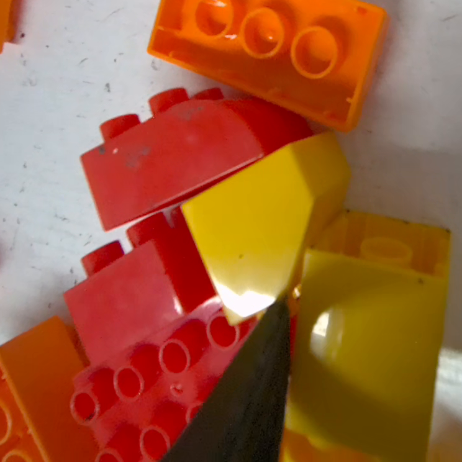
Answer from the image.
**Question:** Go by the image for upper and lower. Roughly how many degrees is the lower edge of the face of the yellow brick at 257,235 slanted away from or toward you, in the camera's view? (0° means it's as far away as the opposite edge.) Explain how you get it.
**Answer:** Normal (right, down, forward): [-0.50, 0.29, -0.82]
Result: 20 degrees away

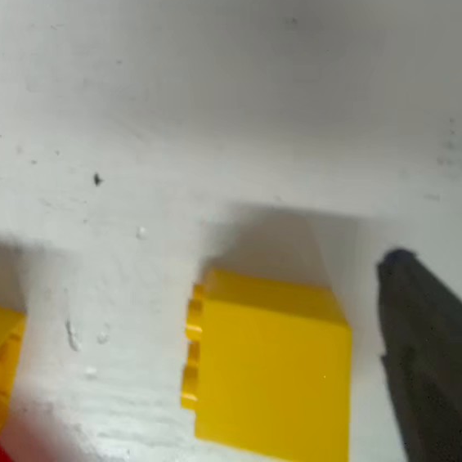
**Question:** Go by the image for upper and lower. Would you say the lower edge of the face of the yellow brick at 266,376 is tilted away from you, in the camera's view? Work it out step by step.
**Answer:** Normal (right, down, forward): [-0.04, 0.15, -0.99]
Result: yes

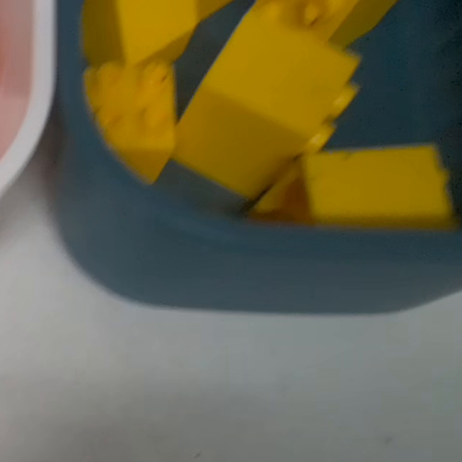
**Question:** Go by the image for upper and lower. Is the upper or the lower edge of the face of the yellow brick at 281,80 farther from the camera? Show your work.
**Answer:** Normal (right, down, forward): [0.42, -0.47, -0.78]
Result: upper

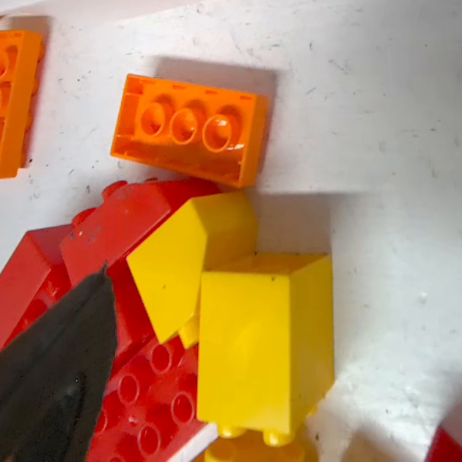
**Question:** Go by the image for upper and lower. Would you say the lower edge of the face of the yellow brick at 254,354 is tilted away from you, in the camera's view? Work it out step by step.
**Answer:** Normal (right, down, forward): [-0.55, 0.12, -0.83]
Result: yes

